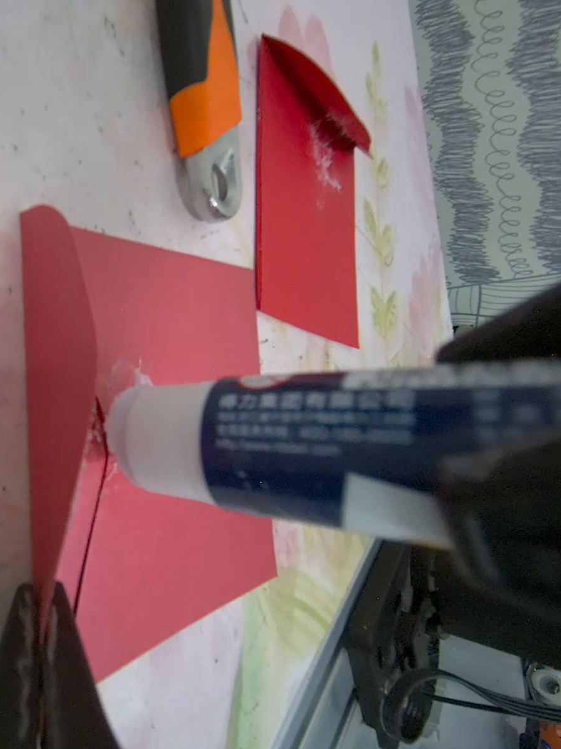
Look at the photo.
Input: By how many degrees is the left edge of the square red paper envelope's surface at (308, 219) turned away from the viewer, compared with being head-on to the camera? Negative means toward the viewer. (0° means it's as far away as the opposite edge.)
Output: -69
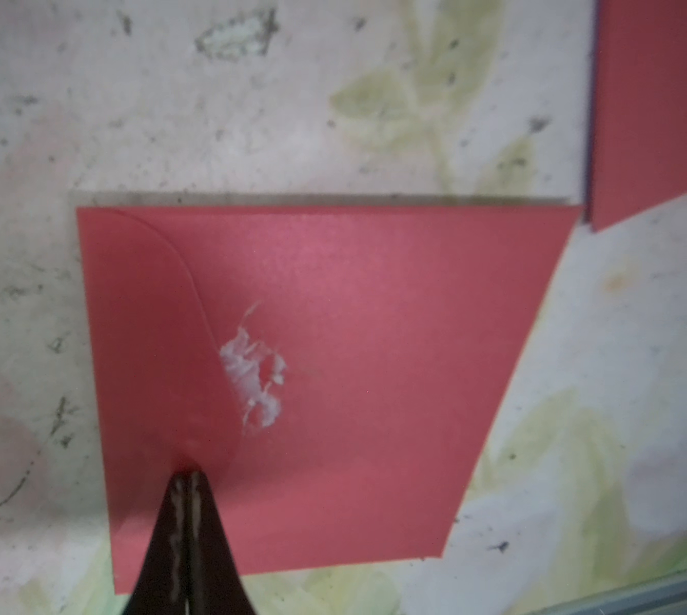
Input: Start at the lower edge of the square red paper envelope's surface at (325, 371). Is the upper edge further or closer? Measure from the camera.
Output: closer
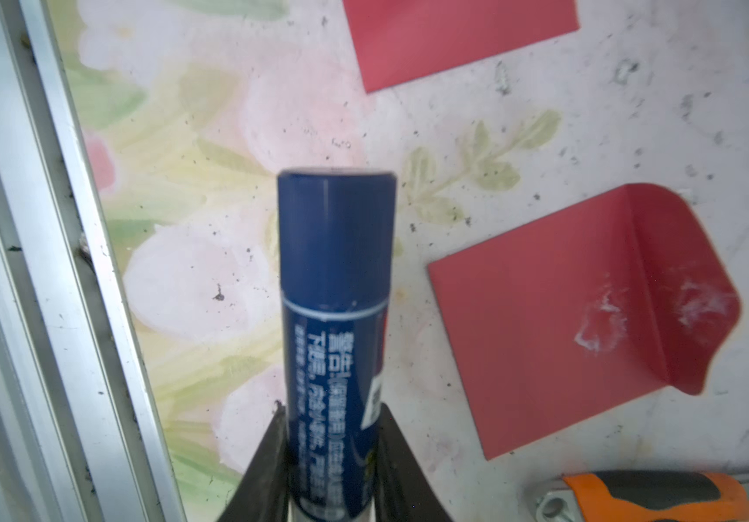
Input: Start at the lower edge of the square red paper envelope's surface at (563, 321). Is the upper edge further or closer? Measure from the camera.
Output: closer
